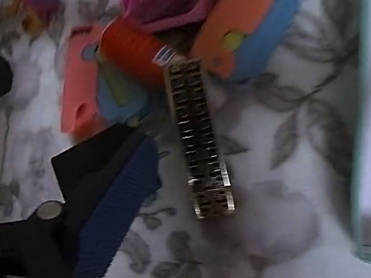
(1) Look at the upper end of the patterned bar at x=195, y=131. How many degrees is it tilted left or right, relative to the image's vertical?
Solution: left by 14°
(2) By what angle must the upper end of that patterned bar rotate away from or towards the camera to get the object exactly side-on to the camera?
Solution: turn it away from the camera by 5°
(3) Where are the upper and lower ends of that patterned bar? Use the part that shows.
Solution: x=175, y=43 and x=220, y=217
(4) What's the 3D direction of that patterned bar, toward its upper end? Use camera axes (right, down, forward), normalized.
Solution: (-0.24, -0.97, -0.10)
